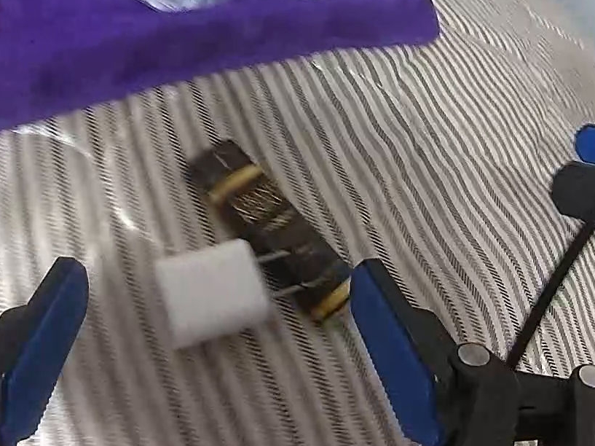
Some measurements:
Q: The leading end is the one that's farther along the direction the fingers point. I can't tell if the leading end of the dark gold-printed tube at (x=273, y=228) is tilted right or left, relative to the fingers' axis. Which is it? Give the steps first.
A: Ends: upper (x=204, y=148); lower (x=341, y=308)
Axis, lower to upper (right, down, forward): [-0.65, -0.75, 0.12]
Fingers: [-0.17, -0.42, 0.89]
Result: Left.
